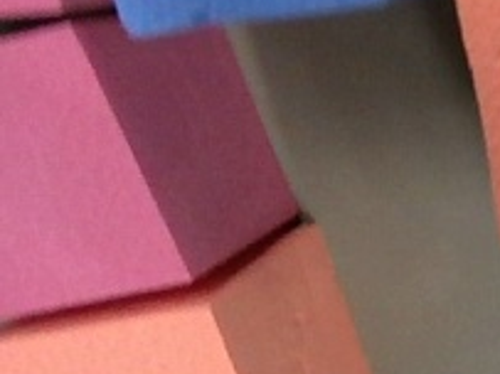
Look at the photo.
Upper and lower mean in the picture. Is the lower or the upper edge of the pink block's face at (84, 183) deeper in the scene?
The lower edge
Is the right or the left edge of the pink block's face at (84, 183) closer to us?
The right edge
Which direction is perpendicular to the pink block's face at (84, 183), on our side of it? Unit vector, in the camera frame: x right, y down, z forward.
(-0.37, 0.30, -0.88)
